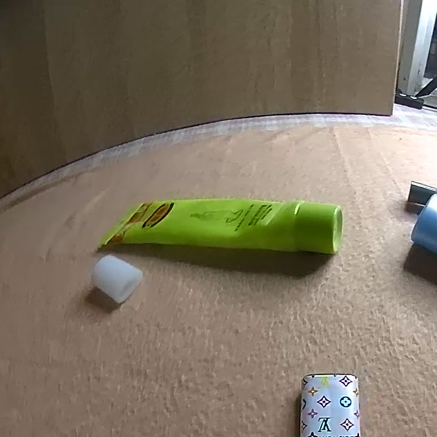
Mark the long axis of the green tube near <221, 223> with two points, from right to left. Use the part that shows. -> <341, 233> and <102, 226>
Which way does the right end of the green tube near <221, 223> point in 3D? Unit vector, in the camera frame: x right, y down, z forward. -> x=0.85, y=0.05, z=-0.52
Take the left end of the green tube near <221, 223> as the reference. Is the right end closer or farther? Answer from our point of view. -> closer
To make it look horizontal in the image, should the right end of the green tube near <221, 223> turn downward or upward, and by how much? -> turn it 2 degrees up
